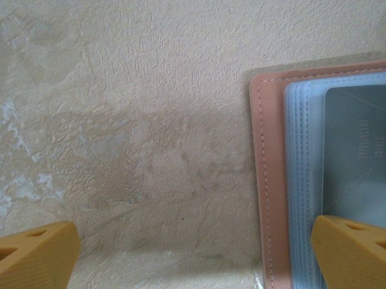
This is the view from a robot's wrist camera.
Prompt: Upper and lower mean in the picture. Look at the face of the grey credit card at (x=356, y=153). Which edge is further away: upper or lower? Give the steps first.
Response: Normal (right, down, forward): [-0.01, 0.13, -0.99]
Result: Lower.

